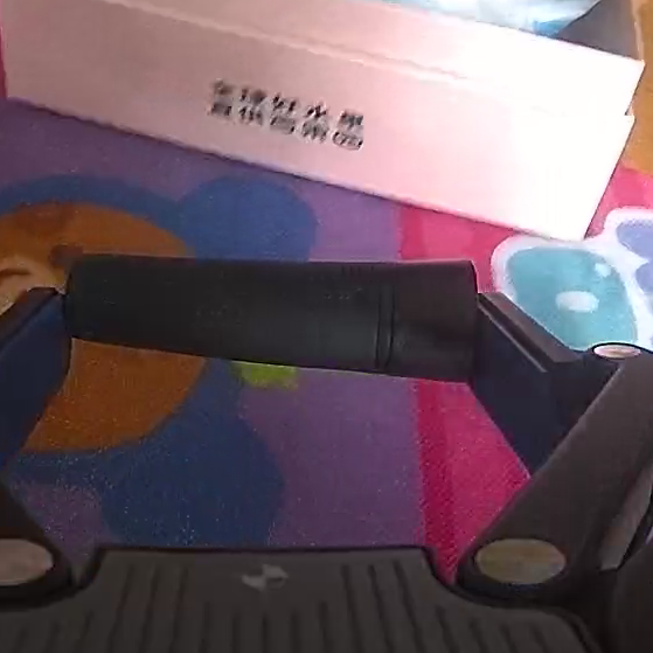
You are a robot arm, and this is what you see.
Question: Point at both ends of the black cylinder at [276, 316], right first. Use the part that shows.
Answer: [490, 326] and [62, 297]

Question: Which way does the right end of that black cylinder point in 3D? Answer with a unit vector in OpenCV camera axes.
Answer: [1.00, 0.06, -0.05]

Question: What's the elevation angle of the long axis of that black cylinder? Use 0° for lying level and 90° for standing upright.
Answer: 8 deg

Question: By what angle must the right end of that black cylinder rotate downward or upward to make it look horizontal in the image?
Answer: Turn it up by 4 deg

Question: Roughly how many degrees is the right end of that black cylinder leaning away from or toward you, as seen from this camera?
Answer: Toward by 6 deg

